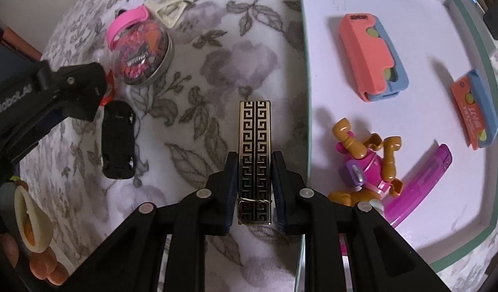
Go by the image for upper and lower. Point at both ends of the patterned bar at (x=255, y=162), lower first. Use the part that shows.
(x=252, y=224) and (x=257, y=100)
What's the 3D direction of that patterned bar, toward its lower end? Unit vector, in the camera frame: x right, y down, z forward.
[-0.05, 0.99, -0.16]
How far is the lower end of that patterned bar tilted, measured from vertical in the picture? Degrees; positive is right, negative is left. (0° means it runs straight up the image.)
-2
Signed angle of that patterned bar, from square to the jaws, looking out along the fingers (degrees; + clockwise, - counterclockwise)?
3
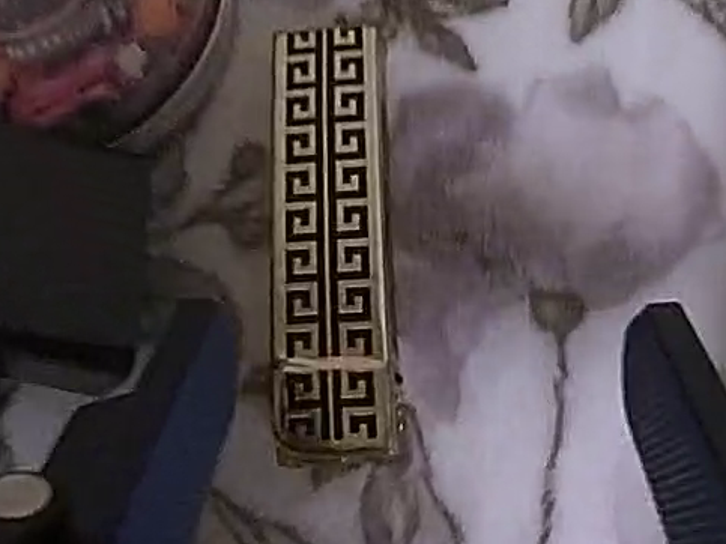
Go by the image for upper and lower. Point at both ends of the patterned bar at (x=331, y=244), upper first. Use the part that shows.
(x=331, y=24) and (x=335, y=463)
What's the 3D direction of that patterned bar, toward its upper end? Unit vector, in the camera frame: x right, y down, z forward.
[-0.02, -0.97, 0.26]
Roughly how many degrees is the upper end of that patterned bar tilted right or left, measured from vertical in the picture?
0°
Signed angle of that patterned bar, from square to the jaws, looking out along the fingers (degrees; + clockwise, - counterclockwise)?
-3
